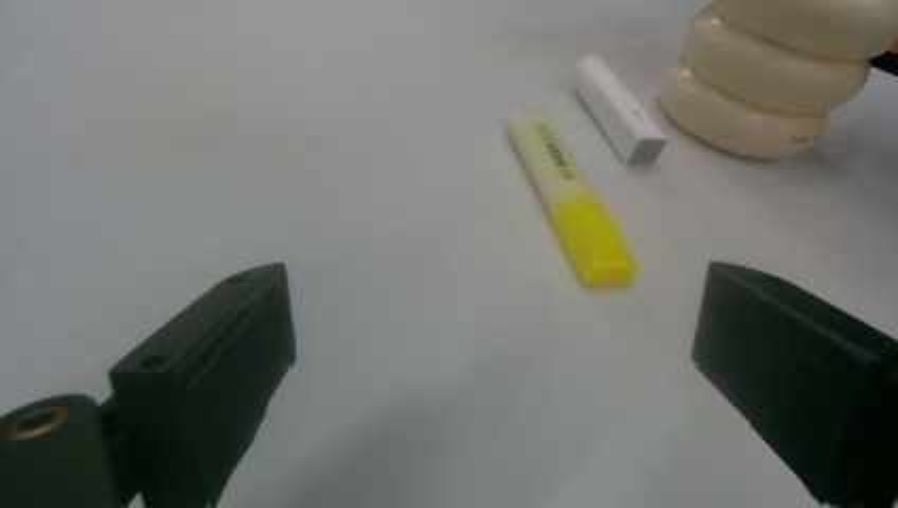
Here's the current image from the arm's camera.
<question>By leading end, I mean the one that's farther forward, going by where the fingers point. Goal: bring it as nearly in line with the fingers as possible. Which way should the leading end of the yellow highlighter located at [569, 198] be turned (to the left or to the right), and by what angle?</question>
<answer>Turn it right by 14 degrees</answer>
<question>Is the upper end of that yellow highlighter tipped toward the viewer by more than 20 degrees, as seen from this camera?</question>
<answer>No</answer>
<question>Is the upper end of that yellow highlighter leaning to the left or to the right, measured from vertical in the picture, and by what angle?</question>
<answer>Left by 29 degrees</answer>
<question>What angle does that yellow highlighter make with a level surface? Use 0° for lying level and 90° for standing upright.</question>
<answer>1 degree</answer>
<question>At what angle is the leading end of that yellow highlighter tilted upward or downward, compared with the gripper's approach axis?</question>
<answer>Up by 32 degrees</answer>
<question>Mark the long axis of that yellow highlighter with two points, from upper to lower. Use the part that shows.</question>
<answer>[520, 110] and [617, 286]</answer>
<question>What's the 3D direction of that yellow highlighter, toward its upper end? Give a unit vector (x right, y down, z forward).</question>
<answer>x=-0.20, y=-0.75, z=0.63</answer>
